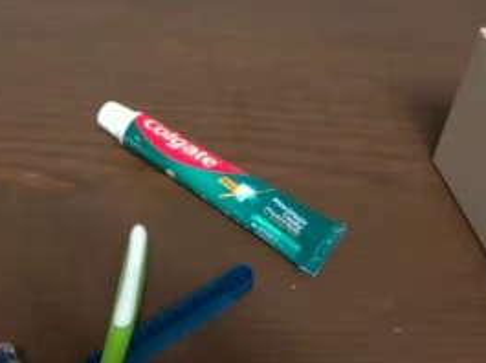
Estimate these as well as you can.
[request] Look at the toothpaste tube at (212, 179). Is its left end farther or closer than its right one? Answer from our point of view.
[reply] farther
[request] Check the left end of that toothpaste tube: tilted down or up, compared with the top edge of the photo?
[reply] up
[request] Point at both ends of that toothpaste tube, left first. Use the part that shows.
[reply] (101, 108) and (330, 255)
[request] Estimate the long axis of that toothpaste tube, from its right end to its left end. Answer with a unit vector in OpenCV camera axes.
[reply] [-0.83, -0.50, 0.25]
